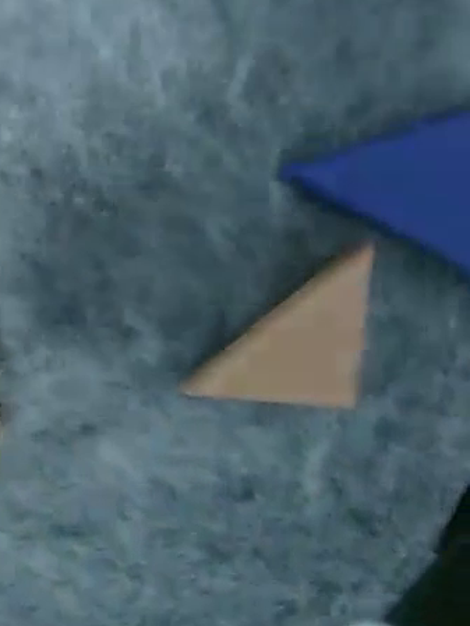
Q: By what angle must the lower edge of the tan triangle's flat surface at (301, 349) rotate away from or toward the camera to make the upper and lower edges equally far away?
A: turn it 15° toward the camera
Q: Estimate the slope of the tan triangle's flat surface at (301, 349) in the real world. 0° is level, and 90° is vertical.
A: 4°
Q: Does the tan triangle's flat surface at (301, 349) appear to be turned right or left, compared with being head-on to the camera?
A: right
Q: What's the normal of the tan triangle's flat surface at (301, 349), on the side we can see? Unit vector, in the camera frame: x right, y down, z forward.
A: x=0.26, y=0.19, z=-0.95
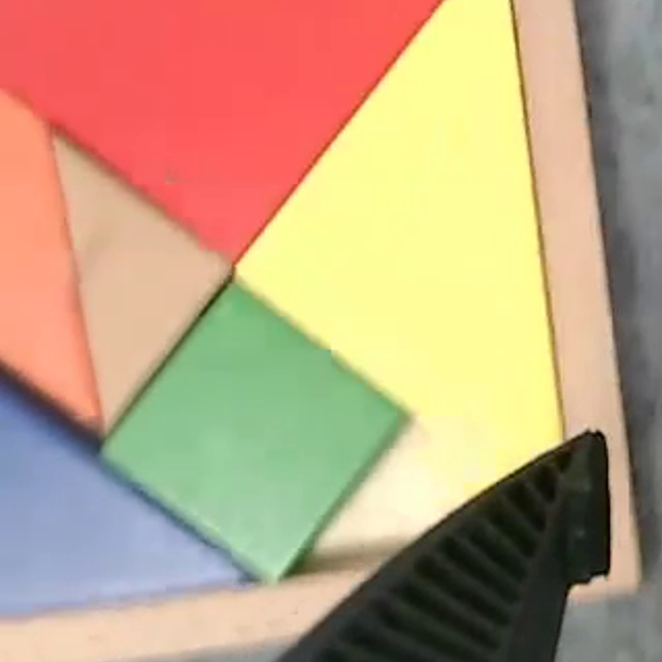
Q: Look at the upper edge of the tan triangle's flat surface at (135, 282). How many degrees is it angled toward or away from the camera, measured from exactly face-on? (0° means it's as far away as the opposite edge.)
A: 3° toward the camera
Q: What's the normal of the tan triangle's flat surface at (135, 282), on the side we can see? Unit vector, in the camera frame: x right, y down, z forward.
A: x=-0.30, y=0.09, z=-0.95
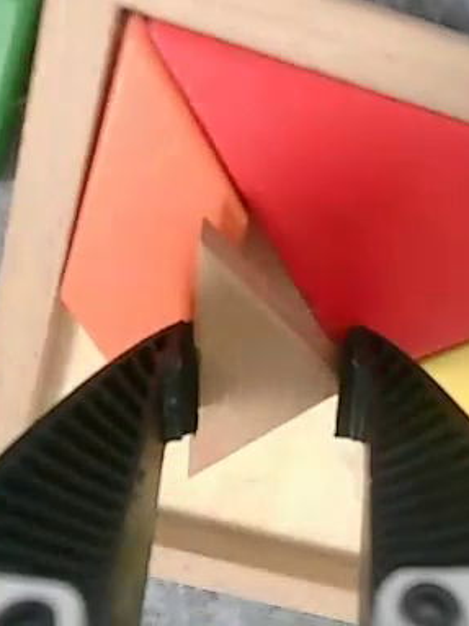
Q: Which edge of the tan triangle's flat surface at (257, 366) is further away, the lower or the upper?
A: the lower edge
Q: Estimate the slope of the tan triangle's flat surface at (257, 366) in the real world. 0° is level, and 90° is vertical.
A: 1°
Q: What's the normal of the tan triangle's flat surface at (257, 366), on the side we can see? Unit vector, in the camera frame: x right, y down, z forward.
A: x=-0.09, y=0.56, z=-0.83
